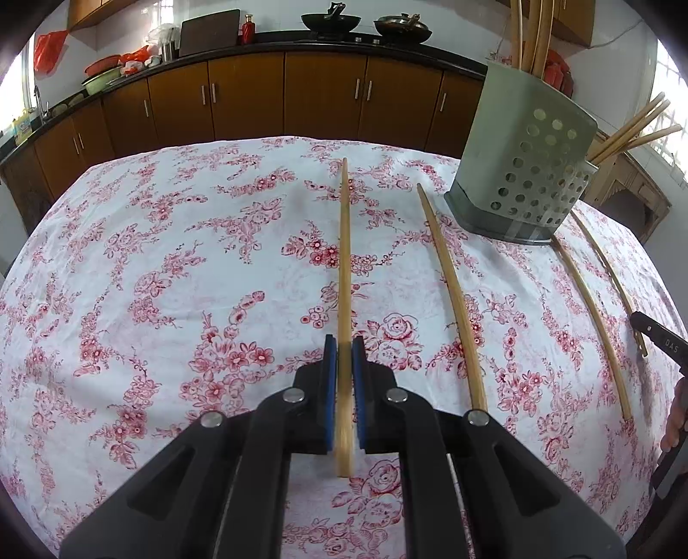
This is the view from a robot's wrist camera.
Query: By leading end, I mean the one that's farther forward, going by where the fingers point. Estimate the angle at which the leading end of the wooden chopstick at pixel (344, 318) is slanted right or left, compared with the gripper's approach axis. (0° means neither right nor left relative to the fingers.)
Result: right by 1°
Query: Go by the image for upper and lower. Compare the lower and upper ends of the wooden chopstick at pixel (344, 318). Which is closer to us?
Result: the lower end
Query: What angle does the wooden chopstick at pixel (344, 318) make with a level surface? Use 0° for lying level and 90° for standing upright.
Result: 0°
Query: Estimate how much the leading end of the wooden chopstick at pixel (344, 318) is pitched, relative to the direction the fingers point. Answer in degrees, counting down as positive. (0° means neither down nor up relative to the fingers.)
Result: -36
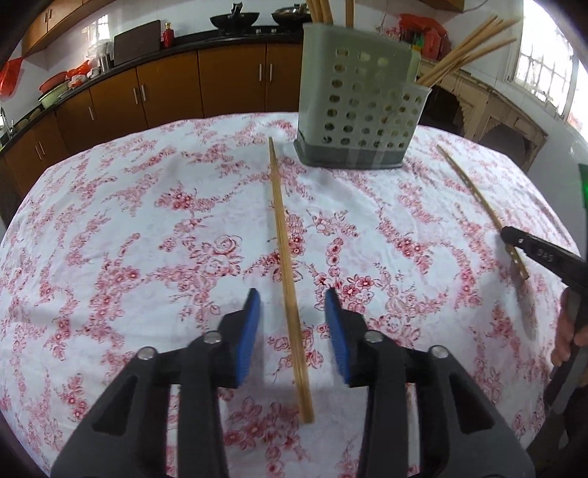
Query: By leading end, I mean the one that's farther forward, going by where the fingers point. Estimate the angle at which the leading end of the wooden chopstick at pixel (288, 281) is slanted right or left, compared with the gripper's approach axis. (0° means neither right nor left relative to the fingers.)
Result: left by 9°
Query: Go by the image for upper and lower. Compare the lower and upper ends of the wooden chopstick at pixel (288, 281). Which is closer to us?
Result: the lower end
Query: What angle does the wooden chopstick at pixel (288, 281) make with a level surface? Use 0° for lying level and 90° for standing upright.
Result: 0°
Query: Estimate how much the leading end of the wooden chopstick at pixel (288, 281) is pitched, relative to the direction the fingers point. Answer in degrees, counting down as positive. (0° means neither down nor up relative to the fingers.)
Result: -37
